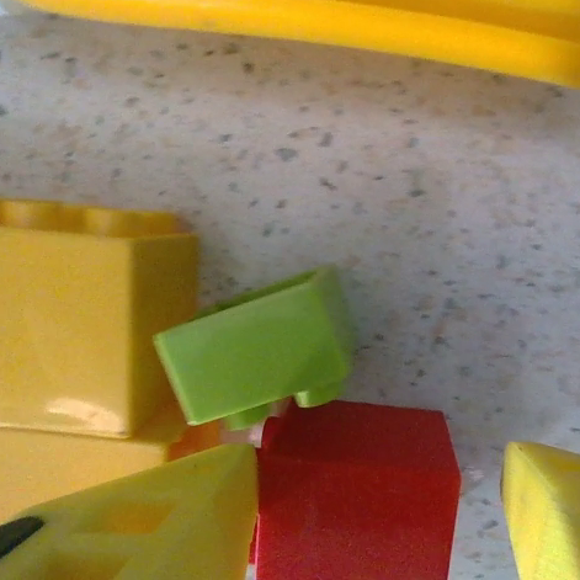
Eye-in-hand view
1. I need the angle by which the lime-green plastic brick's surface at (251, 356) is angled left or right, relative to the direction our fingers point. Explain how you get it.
Normal (right, down, forward): x=-0.20, y=0.14, z=-0.97
Fingers: x=0.16, y=-0.44, z=0.88
Result: 1 degree left.
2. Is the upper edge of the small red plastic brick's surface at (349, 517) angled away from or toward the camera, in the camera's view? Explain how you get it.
Normal (right, down, forward): x=-0.16, y=0.12, z=-0.98
Result: Toward the camera.
